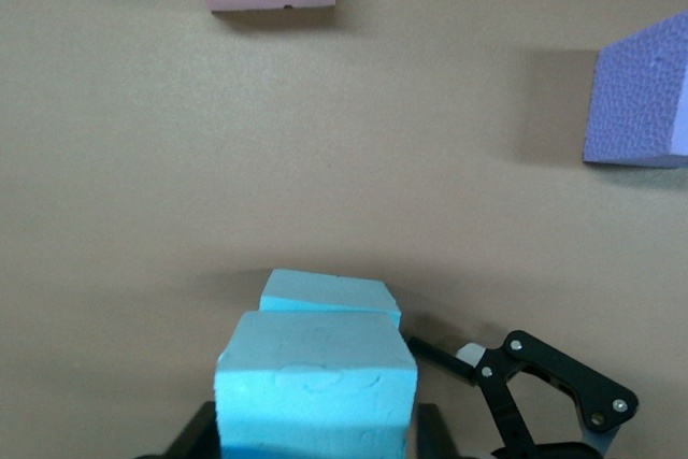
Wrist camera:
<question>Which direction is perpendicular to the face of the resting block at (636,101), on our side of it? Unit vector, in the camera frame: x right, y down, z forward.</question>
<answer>[-1.00, -0.03, 0.02]</answer>
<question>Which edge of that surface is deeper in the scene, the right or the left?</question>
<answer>left</answer>
